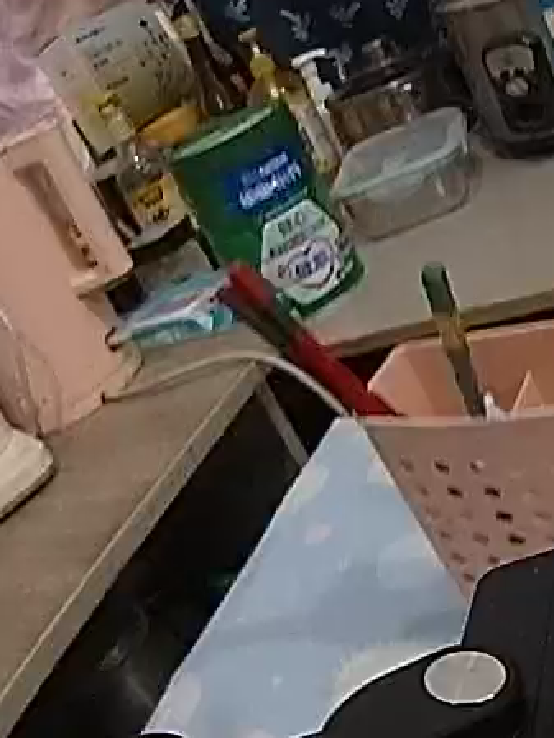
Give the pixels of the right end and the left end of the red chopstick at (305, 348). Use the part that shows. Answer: (388, 424) and (223, 271)
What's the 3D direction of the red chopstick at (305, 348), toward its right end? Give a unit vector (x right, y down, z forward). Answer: (0.72, 0.64, 0.29)
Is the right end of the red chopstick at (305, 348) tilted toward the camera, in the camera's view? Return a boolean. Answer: false
